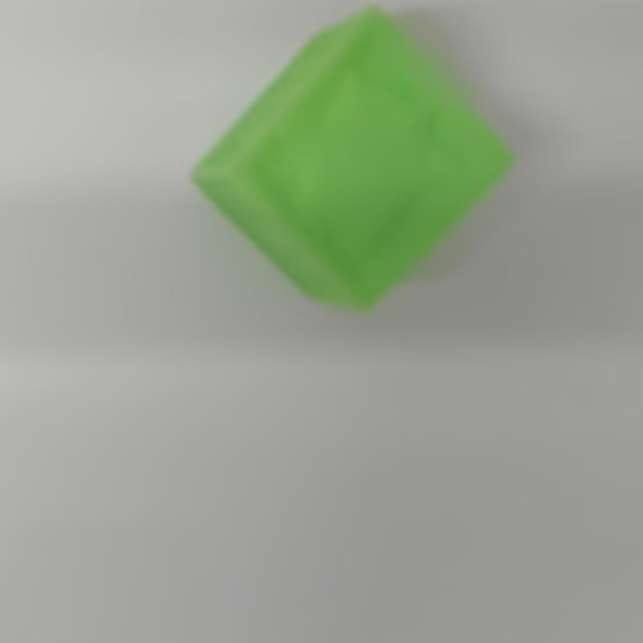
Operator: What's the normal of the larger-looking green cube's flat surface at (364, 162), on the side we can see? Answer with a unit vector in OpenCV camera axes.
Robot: x=0.26, y=0.09, z=-0.96
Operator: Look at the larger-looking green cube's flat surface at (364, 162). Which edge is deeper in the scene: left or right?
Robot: Right.
